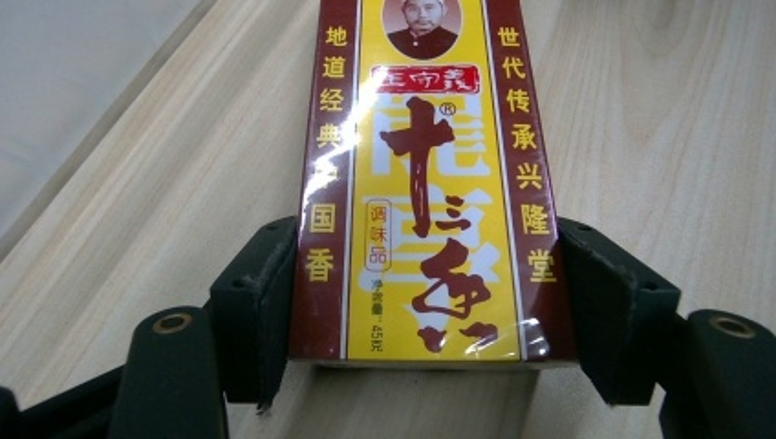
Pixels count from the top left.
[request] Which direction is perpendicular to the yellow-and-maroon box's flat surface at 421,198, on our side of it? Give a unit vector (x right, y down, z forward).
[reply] (-0.01, -0.34, -0.94)
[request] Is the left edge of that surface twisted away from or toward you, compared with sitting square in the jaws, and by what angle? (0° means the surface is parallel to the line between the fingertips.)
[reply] 0 deg.
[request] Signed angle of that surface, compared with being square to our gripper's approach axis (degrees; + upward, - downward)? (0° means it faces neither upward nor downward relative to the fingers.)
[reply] 38
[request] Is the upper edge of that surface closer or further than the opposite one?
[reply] Further.
